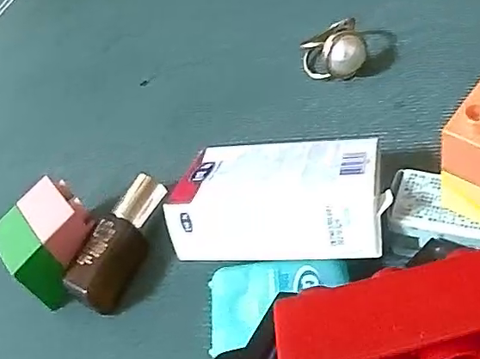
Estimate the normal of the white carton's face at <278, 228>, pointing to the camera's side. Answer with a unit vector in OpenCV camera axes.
x=-0.27, y=0.43, z=-0.86

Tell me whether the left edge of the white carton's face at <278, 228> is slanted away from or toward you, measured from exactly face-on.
Away

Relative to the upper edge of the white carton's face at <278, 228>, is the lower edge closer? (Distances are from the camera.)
No

